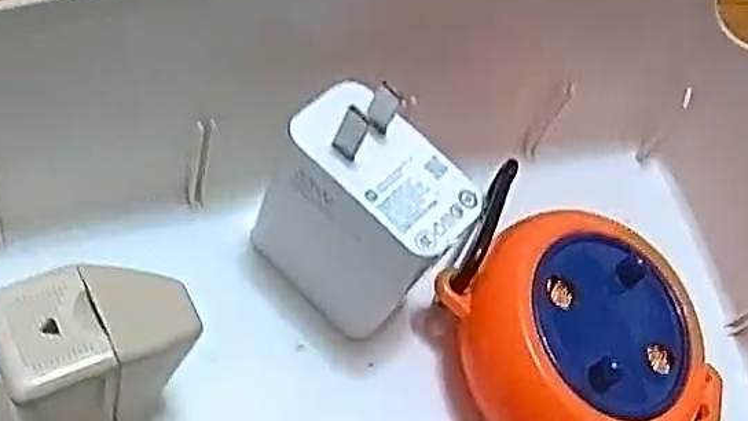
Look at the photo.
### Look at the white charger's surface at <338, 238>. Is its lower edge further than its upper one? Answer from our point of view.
Yes.

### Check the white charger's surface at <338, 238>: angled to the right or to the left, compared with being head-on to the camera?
Left.

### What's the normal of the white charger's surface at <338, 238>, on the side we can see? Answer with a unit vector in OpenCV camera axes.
x=-0.59, y=0.55, z=-0.59

